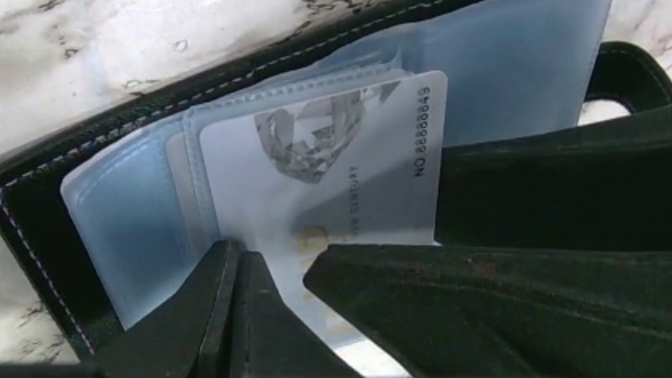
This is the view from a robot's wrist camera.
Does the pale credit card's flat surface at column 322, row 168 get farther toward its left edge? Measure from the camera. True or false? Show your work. Normal (right, down, forward): x=0.42, y=0.56, z=-0.71
Result: false
